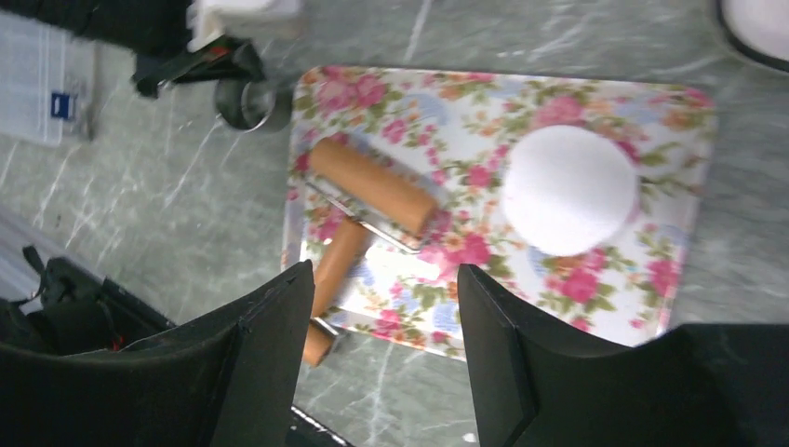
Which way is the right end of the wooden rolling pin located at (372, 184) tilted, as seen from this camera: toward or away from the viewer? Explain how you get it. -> Ends: right (430, 218); left (312, 149)
Axis, left to right (right, down, forward): x=0.83, y=0.50, z=-0.25
Result: toward the viewer
